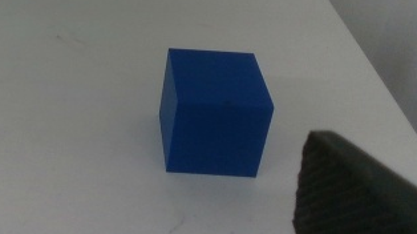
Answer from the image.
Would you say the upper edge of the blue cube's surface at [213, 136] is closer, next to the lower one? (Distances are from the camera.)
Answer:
Yes
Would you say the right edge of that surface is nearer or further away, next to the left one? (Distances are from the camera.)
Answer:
Further away
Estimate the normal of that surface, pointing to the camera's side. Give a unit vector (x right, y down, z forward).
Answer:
[0.14, 0.68, -0.72]
